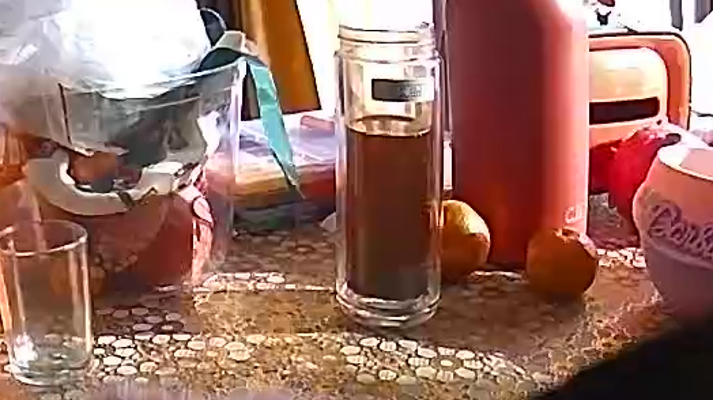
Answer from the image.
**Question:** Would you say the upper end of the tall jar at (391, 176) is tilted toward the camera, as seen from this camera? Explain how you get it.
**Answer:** Ends: upper (392, 24); lower (384, 328)
Axis, lower to upper (right, down, forward): [0.04, -0.93, -0.37]
Result: Yes

